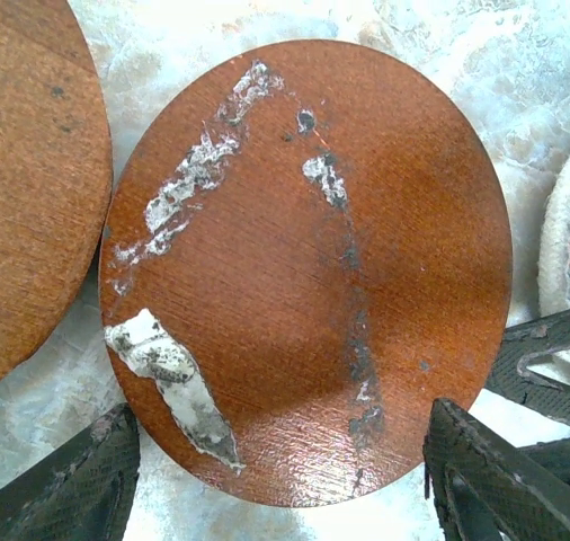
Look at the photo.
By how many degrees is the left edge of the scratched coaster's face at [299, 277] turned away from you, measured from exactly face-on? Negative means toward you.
-25
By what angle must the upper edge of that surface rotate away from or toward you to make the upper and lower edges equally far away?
Turn it 5° away from me.
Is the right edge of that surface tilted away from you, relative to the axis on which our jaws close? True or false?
True.
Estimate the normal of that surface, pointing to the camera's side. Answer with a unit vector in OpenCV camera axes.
(0.39, 0.06, -0.92)
